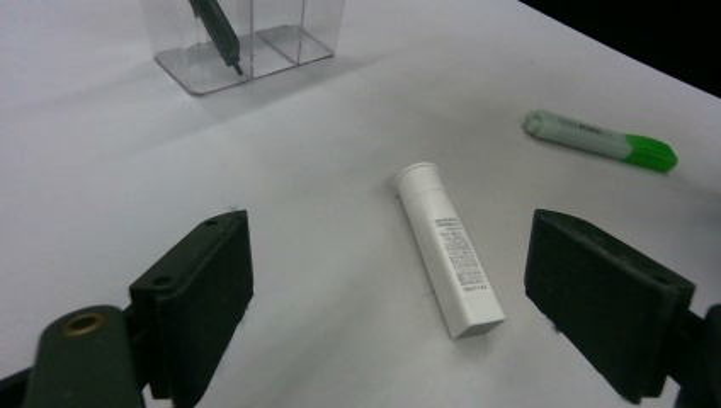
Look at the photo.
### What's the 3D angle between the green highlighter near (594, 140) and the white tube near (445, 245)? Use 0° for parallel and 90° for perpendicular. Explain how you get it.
Ends: left (524, 121); right (677, 162)
Axis, right to left (right, down, forward): (-0.97, -0.23, -0.06)
Other ends: upper (412, 164); lower (480, 334)
Other axis, lower to upper: (-0.23, -0.81, 0.54)
Result: 68 degrees

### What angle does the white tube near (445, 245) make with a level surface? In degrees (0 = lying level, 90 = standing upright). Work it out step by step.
Ends: upper (412, 164); lower (480, 334)
Axis, lower to upper (right, down, forward): (-0.23, -0.81, 0.54)
Up: (0.21, -0.64, -0.74)
Result: 4 degrees

